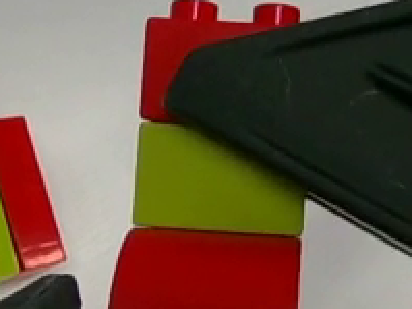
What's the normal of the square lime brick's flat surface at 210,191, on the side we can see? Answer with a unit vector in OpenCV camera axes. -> x=-0.15, y=-0.04, z=-0.99
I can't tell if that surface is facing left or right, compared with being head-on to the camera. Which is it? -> left
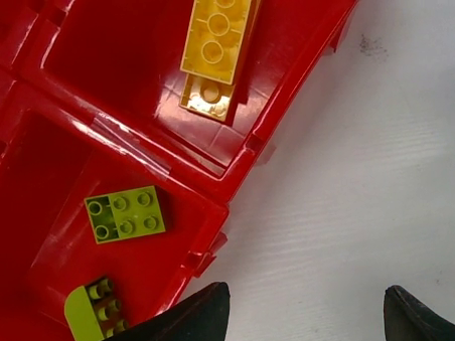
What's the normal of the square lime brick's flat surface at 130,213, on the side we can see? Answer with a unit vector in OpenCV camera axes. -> x=-0.22, y=0.01, z=-0.98
